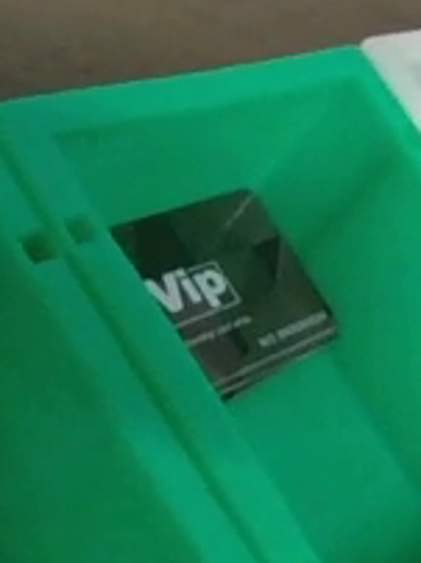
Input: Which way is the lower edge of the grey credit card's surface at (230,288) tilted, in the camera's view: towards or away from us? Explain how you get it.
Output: Normal (right, down, forward): [0.41, -0.48, -0.77]
Result: towards us
